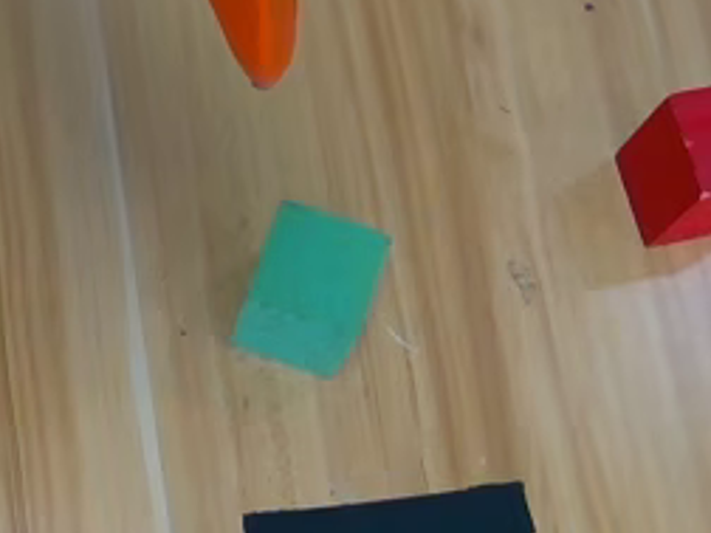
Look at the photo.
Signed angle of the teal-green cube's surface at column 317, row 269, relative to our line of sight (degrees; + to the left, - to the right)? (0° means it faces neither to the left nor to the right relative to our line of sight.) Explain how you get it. Normal (right, down, forward): x=0.25, y=-0.42, z=-0.88
Result: -14
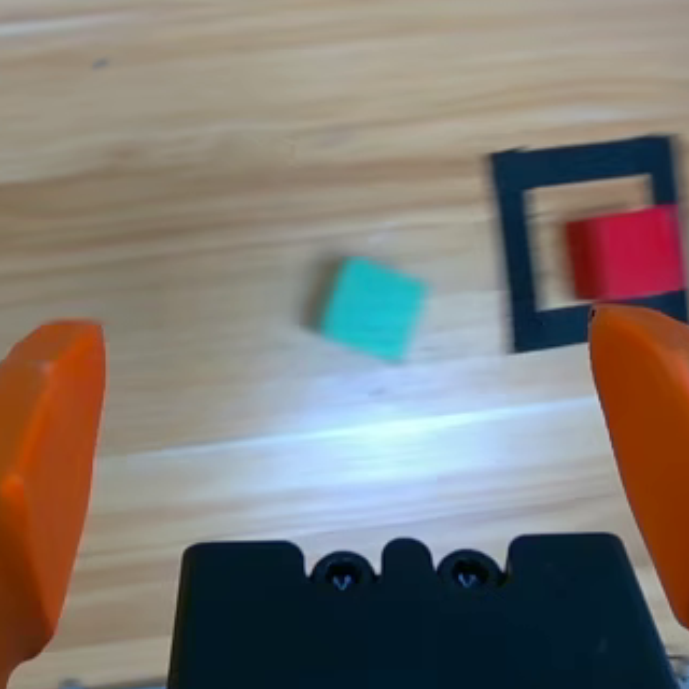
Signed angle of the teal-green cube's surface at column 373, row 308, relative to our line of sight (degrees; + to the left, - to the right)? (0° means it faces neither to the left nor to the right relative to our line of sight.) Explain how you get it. Normal (right, down, forward): x=0.13, y=0.02, z=-0.99
Result: -9
